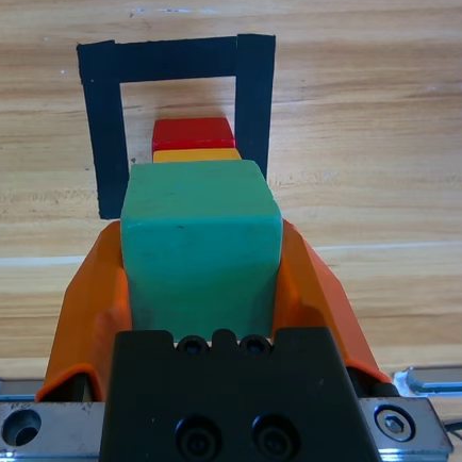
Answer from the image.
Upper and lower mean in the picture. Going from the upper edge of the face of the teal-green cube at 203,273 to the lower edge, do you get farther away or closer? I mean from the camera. Farther away
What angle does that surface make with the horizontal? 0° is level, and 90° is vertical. 1°
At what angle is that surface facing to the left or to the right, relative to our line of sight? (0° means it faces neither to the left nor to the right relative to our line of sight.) Right by 3°
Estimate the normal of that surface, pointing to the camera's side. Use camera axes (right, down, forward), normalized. x=0.11, y=0.52, z=-0.85
